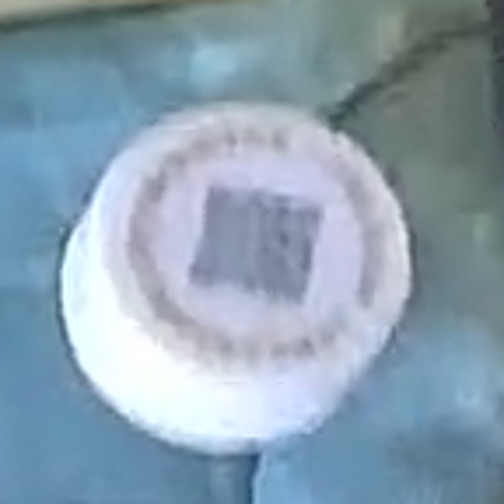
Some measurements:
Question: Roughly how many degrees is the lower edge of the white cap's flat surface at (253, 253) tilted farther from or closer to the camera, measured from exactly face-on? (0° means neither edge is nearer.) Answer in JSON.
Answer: {"direction": "closer", "degrees": 22}

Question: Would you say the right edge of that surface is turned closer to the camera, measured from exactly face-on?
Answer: No

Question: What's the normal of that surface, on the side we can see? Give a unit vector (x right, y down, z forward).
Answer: [0.21, -0.36, -0.91]

